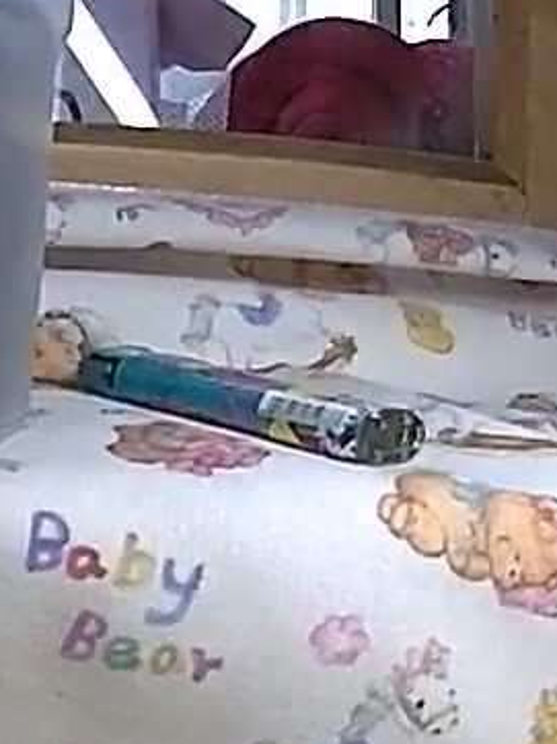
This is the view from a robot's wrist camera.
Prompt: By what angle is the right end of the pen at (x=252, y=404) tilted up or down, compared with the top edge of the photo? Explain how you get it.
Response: Ends: right (x=421, y=449); left (x=81, y=363)
Result: down by 14°

